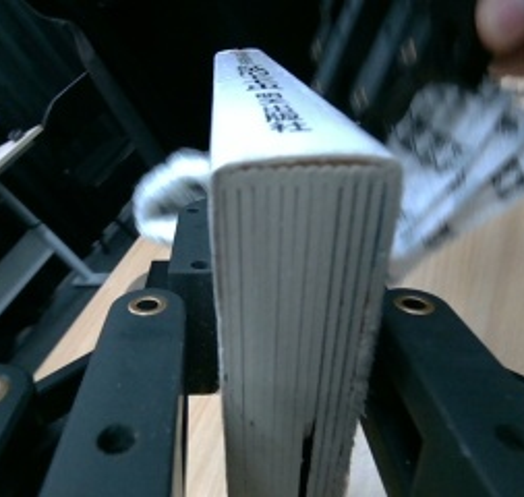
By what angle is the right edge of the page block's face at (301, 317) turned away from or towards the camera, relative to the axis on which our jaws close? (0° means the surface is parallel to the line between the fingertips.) towards by 2 degrees
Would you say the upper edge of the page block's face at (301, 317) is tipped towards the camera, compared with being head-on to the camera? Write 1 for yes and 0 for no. 1
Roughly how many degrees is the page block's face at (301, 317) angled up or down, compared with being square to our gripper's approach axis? down by 10 degrees
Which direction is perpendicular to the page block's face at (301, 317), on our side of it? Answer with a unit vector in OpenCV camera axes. (0.04, 0.46, -0.89)
